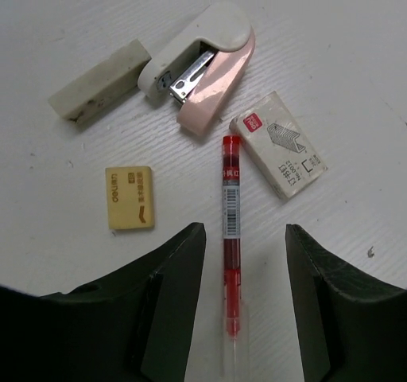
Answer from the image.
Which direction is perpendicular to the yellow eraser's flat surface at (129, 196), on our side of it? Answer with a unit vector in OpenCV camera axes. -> (0.00, -0.05, -1.00)
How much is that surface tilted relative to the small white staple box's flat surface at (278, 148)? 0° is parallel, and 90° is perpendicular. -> 1°
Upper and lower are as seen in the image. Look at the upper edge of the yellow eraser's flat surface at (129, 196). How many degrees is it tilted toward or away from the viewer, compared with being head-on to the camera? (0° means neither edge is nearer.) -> 2° away from the viewer
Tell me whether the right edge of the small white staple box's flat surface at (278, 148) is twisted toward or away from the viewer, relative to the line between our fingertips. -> Away from the viewer
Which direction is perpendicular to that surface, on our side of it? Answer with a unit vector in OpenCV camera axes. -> (-0.02, -0.05, -1.00)
